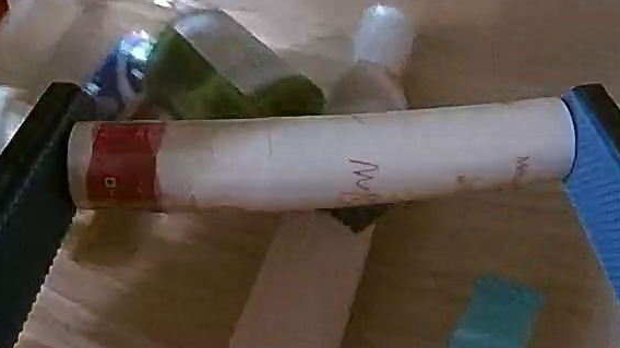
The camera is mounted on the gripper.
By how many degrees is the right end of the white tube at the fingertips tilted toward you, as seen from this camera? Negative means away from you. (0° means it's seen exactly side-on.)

-4

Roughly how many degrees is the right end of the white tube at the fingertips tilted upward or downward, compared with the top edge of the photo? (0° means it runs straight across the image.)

4° up

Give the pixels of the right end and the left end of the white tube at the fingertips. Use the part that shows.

column 574, row 135 and column 68, row 167

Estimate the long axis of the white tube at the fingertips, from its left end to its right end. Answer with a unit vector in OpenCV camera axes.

[1.00, -0.06, 0.04]

